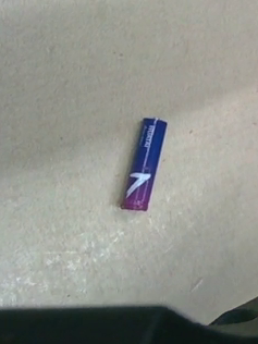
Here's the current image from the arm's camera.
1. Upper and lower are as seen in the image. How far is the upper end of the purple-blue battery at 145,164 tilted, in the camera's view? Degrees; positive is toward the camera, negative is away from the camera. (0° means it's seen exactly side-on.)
-5
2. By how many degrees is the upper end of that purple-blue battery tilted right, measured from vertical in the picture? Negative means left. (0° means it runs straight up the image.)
14
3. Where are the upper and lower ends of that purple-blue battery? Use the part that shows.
156,119 and 134,210
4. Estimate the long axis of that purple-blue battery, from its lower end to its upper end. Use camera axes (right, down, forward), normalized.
x=0.19, y=-0.98, z=0.06
